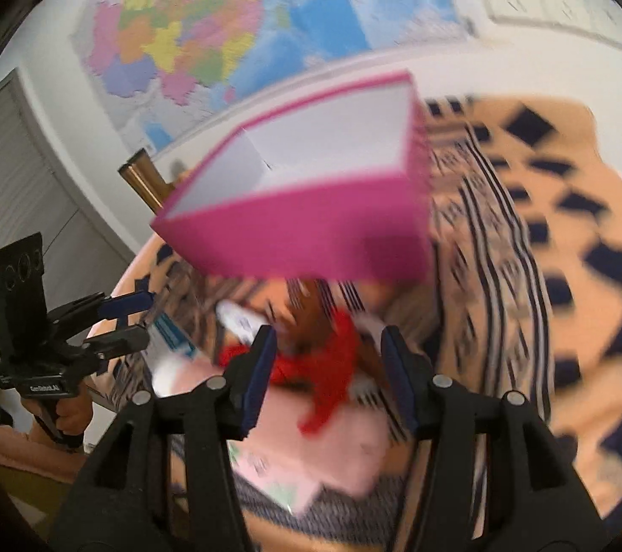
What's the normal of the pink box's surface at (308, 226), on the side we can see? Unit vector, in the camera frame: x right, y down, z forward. [-0.31, 0.83, -0.46]
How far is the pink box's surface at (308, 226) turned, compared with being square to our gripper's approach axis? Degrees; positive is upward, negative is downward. -43
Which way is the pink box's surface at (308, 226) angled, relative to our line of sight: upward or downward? Down
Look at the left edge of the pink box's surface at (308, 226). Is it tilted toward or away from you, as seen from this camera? Away
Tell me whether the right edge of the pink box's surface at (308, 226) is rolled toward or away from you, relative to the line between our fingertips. Toward
